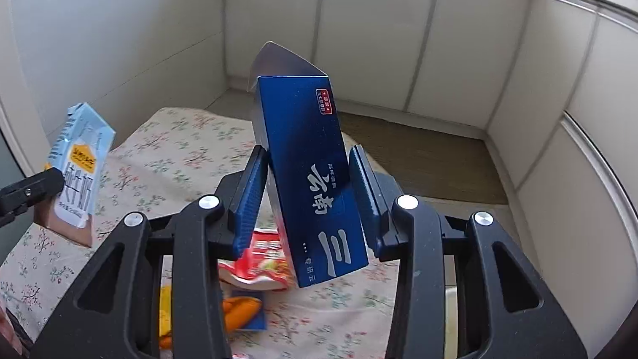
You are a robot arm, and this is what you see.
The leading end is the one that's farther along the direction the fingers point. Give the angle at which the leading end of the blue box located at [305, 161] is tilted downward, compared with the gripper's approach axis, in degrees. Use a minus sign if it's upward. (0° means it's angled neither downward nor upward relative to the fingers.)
-60
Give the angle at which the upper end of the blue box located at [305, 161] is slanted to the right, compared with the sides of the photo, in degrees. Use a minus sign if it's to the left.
-12
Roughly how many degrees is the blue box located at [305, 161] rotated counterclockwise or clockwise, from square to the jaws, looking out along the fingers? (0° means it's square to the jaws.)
CCW by 14°
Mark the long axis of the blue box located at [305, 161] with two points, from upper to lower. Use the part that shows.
[281, 39] and [332, 281]
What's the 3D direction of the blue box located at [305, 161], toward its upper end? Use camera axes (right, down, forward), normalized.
(-0.21, -0.97, -0.09)
